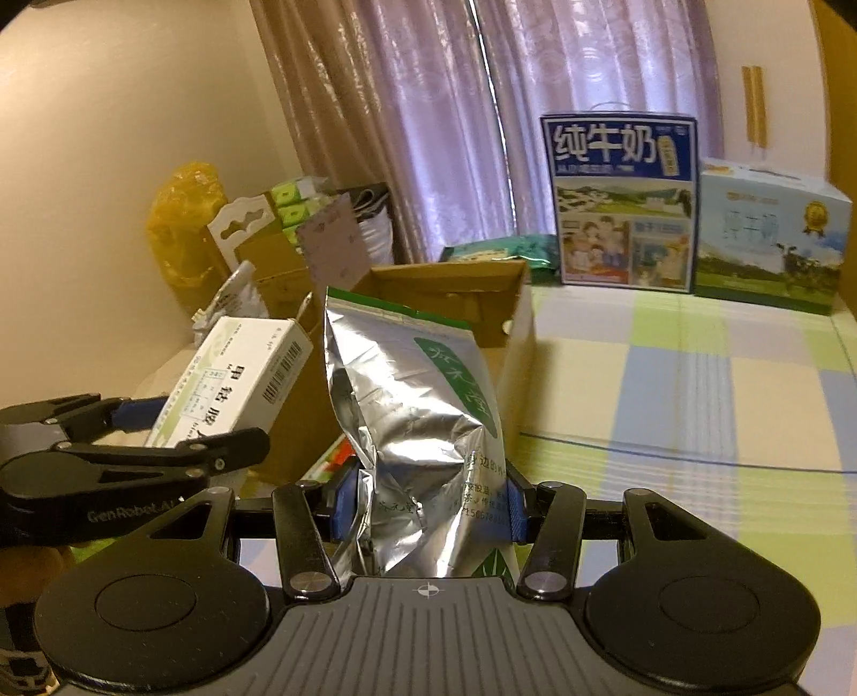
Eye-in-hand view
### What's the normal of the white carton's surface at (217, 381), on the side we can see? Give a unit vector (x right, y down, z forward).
(-0.24, -0.61, -0.75)

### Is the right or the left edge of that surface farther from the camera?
The left edge

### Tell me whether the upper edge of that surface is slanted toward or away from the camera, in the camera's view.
Away

